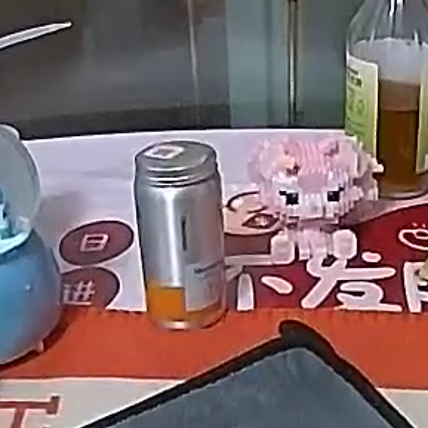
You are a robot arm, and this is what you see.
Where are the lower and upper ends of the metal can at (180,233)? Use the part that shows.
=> (187,327) and (173,140)
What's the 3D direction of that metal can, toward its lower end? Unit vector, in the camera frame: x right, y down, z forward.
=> (0.05, 0.94, 0.35)
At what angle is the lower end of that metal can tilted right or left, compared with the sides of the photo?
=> 4° right
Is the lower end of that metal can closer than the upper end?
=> nope
